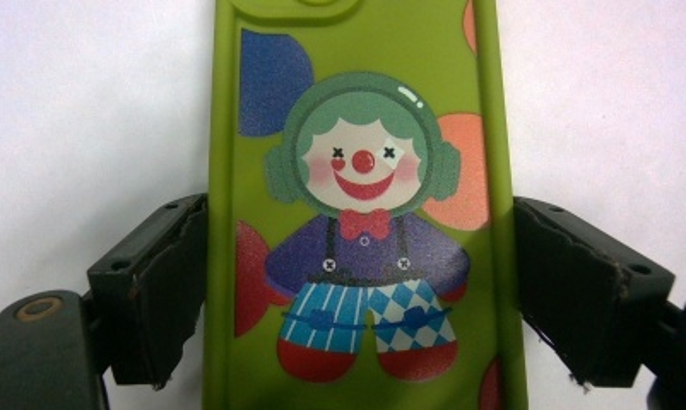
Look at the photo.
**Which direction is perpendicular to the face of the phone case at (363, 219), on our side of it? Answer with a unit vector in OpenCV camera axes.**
x=0.06, y=-0.15, z=-0.99

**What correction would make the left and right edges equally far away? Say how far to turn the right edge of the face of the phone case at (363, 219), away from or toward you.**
Turn it 6° toward me

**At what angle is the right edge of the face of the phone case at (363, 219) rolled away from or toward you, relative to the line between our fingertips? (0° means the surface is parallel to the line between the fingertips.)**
0°

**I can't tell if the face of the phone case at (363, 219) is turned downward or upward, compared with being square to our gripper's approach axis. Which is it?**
Up

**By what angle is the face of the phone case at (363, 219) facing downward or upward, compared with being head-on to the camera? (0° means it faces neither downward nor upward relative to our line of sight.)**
6° up

